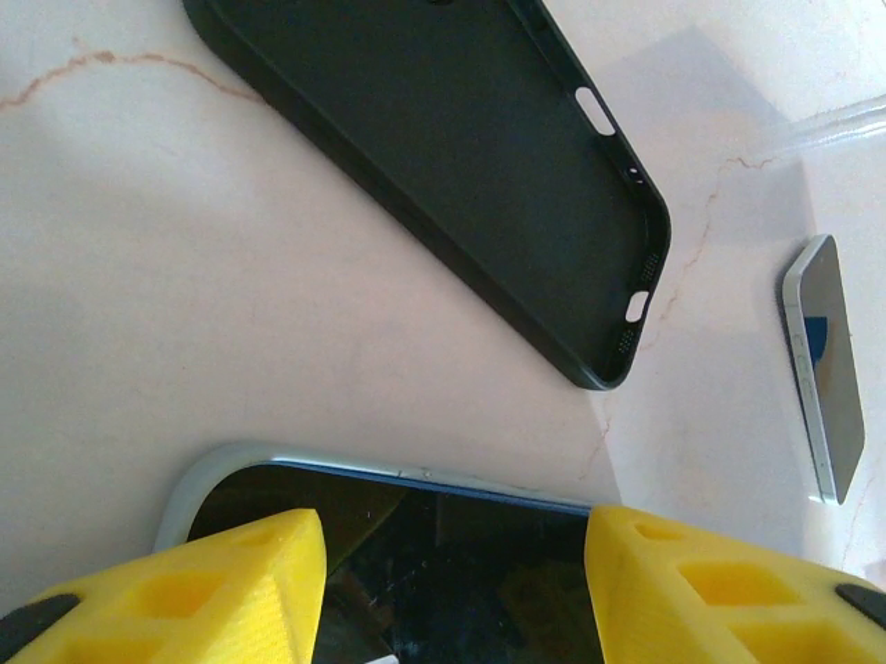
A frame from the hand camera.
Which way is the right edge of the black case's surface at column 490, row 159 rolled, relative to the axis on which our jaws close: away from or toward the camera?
Away

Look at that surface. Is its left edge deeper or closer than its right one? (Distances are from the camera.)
Closer

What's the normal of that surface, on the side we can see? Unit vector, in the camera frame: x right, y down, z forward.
x=0.65, y=-0.03, z=-0.76

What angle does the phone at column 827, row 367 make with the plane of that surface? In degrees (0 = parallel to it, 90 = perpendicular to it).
1 deg

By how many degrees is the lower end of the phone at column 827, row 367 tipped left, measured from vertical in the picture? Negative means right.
-8

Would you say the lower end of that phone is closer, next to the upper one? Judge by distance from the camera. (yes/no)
No

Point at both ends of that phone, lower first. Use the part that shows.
column 846, row 504 and column 808, row 237

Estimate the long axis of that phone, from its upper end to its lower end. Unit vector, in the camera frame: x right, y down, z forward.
x=0.32, y=0.91, z=0.26

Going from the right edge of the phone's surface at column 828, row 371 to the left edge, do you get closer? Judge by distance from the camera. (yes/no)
Yes

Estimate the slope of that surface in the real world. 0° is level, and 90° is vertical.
2 deg

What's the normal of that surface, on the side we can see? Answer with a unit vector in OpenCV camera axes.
x=0.64, y=0.00, z=-0.77

